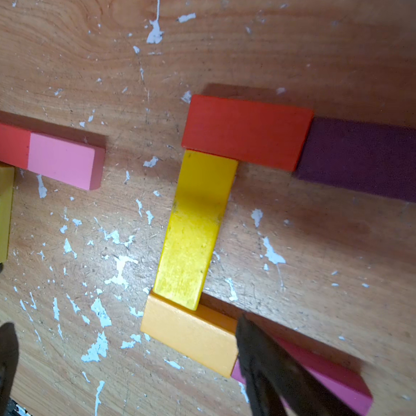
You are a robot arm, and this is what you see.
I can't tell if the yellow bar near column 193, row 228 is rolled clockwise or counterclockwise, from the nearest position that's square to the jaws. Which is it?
Clockwise
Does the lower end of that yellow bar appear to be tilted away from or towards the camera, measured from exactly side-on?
Away from the camera
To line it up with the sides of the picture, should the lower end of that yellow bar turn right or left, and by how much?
Turn it 15 deg right
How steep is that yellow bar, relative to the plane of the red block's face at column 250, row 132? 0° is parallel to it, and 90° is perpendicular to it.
0 deg
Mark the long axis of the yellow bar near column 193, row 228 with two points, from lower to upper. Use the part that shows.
column 173, row 302 and column 212, row 155
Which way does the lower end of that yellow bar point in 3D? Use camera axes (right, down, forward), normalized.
(-0.27, 0.94, 0.19)
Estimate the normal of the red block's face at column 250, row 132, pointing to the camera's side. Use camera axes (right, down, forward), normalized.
(-0.11, 0.16, -0.98)
